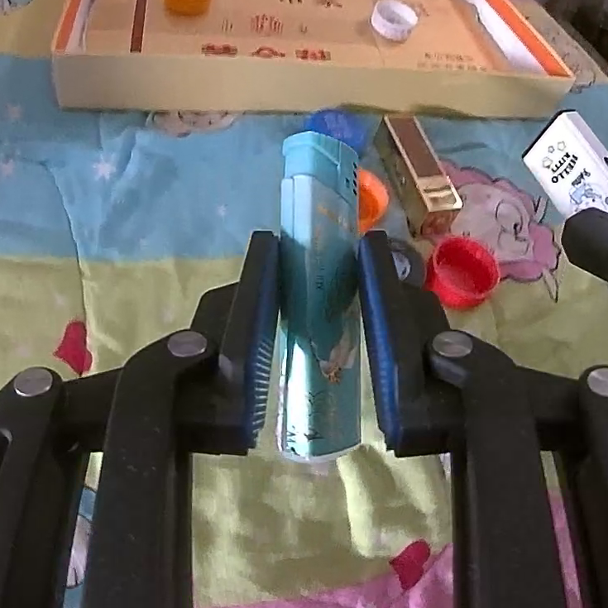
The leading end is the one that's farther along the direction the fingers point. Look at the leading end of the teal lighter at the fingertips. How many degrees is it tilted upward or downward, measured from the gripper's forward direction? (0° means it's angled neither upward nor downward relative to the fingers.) 44° upward
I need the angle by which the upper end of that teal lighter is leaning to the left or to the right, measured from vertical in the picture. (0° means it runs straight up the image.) 1° to the left
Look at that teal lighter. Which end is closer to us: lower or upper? the lower end
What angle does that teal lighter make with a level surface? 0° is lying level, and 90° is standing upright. 18°
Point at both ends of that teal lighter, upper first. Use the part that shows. (x=316, y=131) and (x=321, y=461)
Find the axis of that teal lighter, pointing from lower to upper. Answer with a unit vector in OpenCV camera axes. (0.00, -0.99, 0.17)
